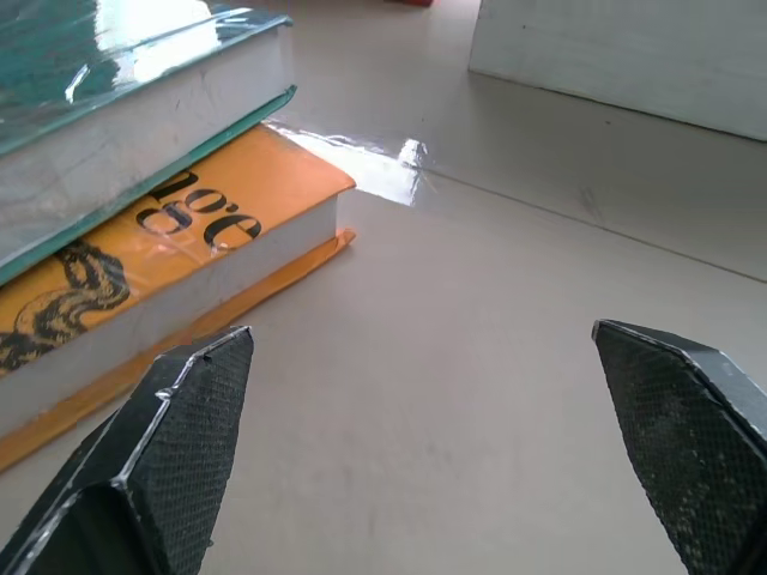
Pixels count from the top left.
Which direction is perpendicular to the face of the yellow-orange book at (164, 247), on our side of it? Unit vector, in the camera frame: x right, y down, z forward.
[0.09, -0.69, -0.72]

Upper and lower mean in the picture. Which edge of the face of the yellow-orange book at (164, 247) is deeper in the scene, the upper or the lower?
upper

